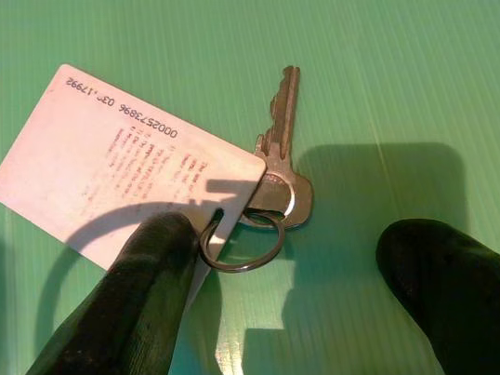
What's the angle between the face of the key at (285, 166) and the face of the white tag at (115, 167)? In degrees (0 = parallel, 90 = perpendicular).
9°
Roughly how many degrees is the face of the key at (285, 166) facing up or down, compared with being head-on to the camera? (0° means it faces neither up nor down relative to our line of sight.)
27° up
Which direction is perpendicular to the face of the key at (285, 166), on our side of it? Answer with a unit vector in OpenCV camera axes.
x=-0.04, y=-0.40, z=-0.92
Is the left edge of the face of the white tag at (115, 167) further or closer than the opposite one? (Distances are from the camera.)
further
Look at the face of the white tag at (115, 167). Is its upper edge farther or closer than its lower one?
farther
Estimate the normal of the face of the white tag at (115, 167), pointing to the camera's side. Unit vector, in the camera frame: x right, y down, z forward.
x=-0.18, y=-0.33, z=-0.93
